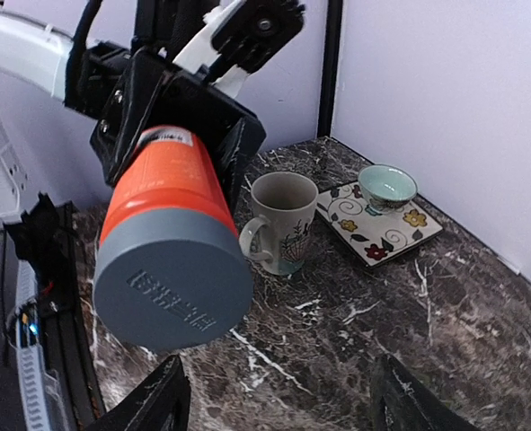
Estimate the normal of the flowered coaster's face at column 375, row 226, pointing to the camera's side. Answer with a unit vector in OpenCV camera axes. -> x=0.00, y=-0.77, z=-0.64
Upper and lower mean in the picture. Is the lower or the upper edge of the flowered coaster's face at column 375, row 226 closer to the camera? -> the lower edge
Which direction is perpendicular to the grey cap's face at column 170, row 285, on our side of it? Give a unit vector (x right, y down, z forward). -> x=0.29, y=0.50, z=-0.82
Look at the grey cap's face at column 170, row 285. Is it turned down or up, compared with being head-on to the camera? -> down
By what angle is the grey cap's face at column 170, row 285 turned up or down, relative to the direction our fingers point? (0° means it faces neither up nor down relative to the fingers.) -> 7 degrees down
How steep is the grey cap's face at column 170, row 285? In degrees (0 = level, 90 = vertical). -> 81 degrees
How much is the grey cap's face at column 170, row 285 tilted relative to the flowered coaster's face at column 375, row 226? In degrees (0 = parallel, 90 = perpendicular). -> 82 degrees
